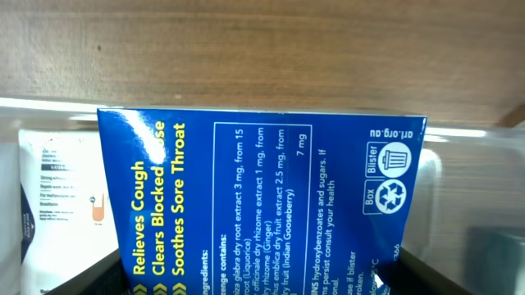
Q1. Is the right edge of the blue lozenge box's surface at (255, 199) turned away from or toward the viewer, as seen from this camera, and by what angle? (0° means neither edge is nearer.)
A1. Away from the viewer by 1°.

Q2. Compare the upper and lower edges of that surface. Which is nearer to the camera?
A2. The upper edge.

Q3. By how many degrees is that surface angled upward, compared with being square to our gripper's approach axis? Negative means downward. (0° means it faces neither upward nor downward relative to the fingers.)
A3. 19

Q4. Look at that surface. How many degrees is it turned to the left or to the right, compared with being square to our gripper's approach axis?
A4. To the right by 3°.

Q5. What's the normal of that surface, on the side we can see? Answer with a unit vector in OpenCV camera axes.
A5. x=0.05, y=0.12, z=-0.99

